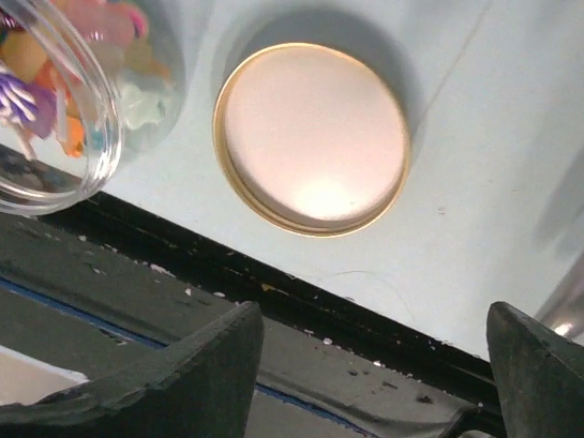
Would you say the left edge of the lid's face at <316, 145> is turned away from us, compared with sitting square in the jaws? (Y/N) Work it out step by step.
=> Normal (right, down, forward): x=-0.30, y=0.45, z=-0.84
Line between the fingertips: x=0.98, y=-0.02, z=-0.19
Result: Y
